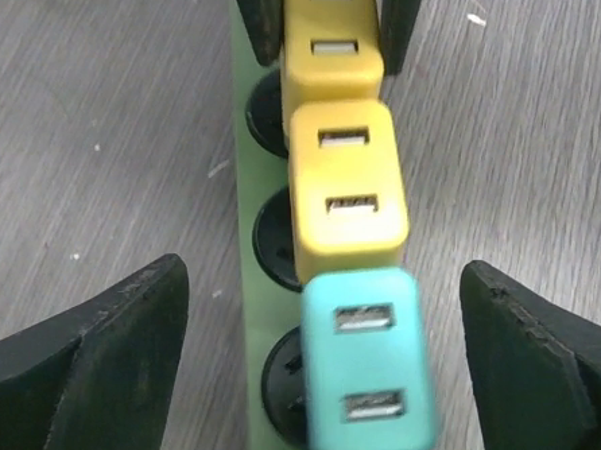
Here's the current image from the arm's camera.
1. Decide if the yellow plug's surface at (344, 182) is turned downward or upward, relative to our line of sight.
Up.
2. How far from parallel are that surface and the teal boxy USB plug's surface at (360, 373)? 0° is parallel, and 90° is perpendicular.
6°.
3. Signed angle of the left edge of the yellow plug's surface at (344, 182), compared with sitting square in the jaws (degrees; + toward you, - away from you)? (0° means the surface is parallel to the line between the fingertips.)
2
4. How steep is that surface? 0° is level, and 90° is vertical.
6°.
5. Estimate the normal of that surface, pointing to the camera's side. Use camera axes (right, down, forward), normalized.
[-0.01, -0.39, -0.92]
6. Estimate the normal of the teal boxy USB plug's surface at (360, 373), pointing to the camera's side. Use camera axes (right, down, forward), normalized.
[0.02, -0.30, -0.95]
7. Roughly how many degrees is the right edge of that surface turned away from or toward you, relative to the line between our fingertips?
4° away.
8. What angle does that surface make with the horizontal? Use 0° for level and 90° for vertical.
7°.
